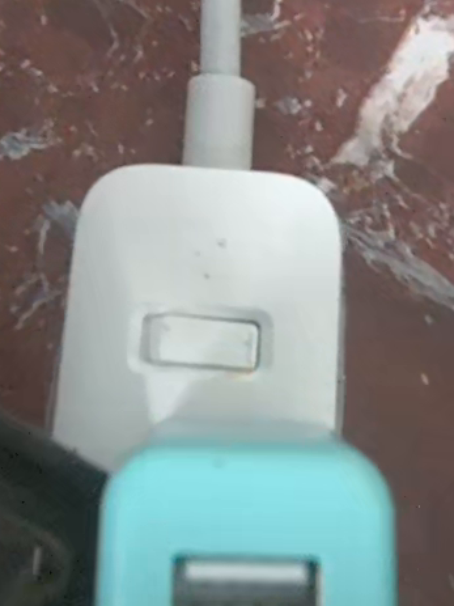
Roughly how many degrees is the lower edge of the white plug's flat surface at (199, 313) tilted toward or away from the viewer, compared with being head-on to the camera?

toward the viewer by 4 deg

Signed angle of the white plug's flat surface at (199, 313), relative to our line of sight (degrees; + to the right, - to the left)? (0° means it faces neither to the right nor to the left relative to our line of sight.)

-3

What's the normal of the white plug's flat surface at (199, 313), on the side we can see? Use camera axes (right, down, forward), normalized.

(-0.03, -0.08, -1.00)

